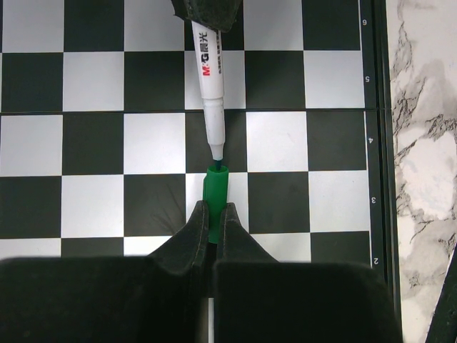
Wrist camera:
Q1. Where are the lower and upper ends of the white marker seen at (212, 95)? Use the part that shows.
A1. (218, 160) and (206, 21)

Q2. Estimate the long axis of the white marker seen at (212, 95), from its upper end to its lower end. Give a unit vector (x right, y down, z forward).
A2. (0.05, 0.83, 0.56)

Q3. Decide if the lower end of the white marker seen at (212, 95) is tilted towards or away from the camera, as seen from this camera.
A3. away

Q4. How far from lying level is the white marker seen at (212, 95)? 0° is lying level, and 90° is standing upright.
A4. 38°

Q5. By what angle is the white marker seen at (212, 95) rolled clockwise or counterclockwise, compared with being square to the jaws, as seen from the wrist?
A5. 2° counterclockwise

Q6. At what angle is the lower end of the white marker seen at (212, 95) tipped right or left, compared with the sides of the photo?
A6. 5° right

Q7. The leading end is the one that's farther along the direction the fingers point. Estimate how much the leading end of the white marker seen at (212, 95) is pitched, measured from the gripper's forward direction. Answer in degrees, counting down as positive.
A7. -75

